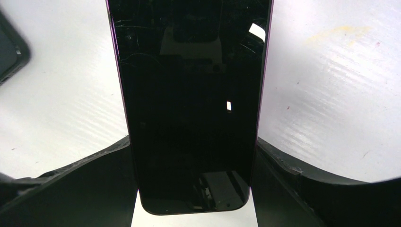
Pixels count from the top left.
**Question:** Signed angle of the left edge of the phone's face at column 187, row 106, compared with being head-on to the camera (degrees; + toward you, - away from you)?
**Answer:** 1

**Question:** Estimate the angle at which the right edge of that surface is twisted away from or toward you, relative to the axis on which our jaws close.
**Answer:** Away from me by 4 degrees

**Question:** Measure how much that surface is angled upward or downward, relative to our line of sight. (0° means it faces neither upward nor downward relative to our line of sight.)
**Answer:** Downward by 21 degrees

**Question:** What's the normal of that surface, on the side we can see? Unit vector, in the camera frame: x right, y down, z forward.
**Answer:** [0.07, 0.39, -0.92]

